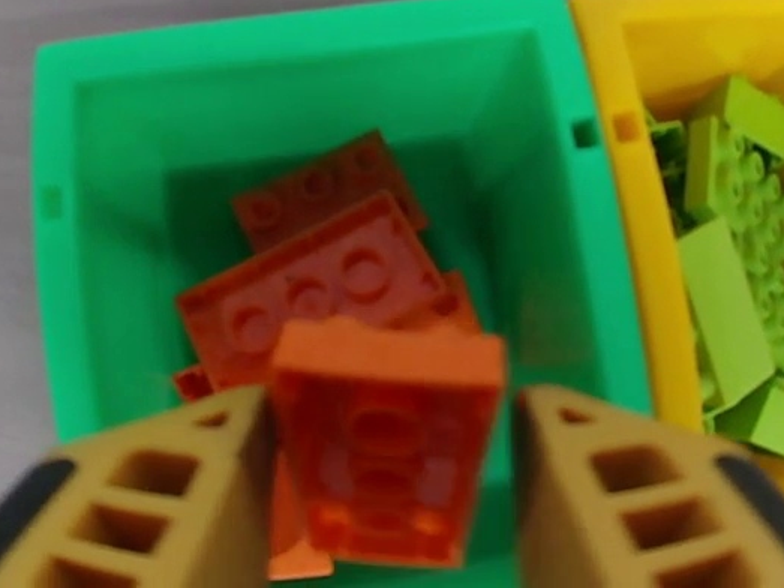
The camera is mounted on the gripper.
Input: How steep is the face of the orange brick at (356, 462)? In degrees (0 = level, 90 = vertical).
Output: 39 degrees
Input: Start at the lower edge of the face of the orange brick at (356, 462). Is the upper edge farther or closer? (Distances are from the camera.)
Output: closer
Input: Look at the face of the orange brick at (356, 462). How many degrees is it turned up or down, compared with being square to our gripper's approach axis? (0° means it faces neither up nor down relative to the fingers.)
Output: 7 degrees up
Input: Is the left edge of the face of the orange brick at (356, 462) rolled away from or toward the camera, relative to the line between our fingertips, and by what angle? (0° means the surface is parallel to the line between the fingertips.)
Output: 4 degrees away
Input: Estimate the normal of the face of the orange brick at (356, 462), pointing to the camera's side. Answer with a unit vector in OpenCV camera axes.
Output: x=-0.05, y=0.60, z=-0.80
